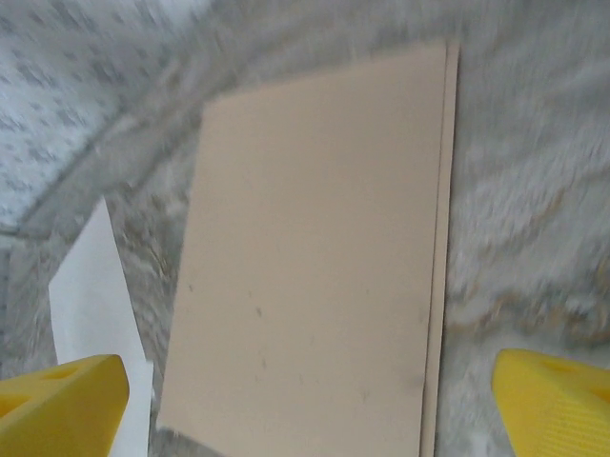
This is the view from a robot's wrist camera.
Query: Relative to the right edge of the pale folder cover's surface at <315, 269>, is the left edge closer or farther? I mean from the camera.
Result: Farther
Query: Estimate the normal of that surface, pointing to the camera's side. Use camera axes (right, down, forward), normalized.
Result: x=-0.60, y=-0.17, z=-0.78
